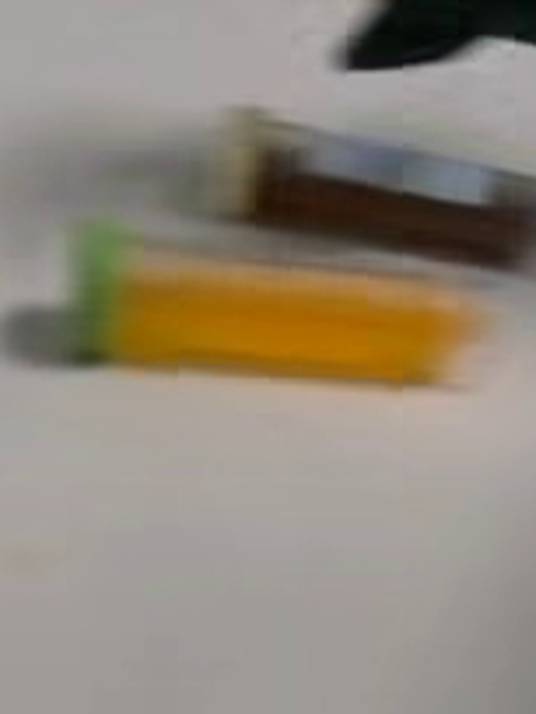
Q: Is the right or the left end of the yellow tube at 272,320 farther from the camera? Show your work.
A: Ends: right 476,341; left 70,300
Axis, left to right (right, down, forward): [0.98, 0.10, 0.16]
Result: right
